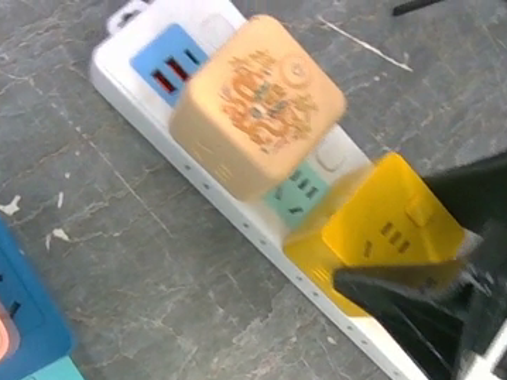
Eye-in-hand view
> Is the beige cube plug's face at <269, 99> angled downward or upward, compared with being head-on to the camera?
upward
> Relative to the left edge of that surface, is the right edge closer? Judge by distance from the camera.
no
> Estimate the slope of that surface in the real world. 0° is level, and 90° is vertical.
1 degree
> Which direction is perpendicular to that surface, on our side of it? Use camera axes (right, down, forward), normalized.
(0.28, -0.21, -0.94)
